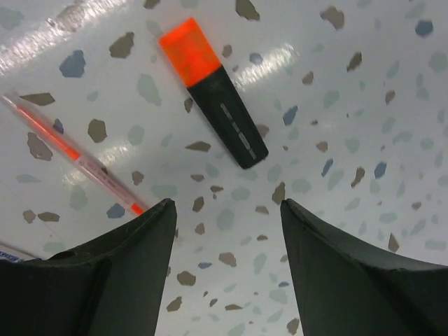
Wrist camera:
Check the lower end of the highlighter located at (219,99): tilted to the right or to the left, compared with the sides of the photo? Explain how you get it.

Ends: lower (256,163); upper (176,26)
Result: Right.

